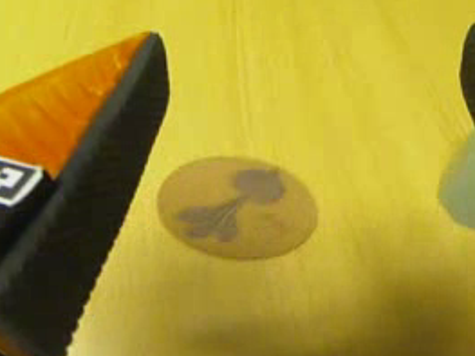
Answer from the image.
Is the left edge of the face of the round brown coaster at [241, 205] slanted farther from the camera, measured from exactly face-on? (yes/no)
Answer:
No
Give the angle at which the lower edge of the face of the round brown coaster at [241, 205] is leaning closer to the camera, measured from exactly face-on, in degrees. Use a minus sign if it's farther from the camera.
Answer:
27
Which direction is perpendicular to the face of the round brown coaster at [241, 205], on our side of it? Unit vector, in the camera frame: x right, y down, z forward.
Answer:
(0.13, -0.50, -0.86)
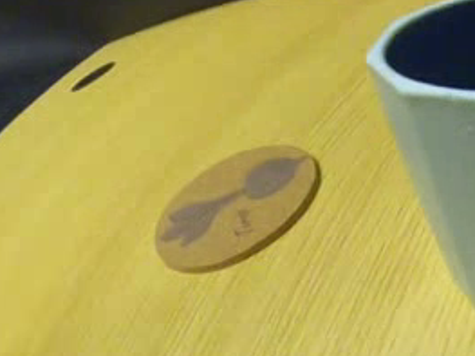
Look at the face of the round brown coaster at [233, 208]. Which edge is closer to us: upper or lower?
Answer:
Lower
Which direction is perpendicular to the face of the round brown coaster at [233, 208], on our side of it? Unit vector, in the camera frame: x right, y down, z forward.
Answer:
(-0.48, -0.69, -0.53)
